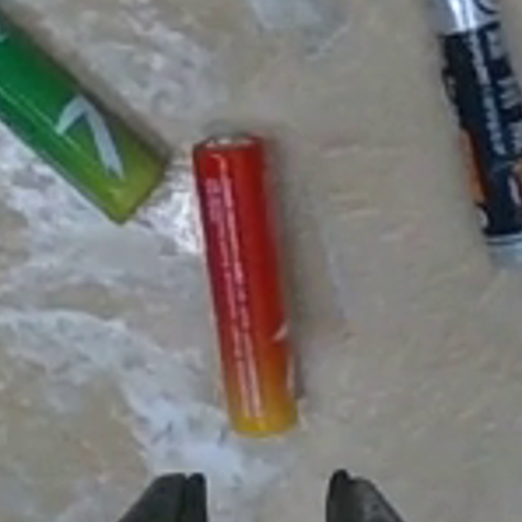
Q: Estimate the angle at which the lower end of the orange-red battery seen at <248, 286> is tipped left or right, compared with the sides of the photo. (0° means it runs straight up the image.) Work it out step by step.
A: Ends: lower <266, 436>; upper <229, 134>
Result: 7 deg right
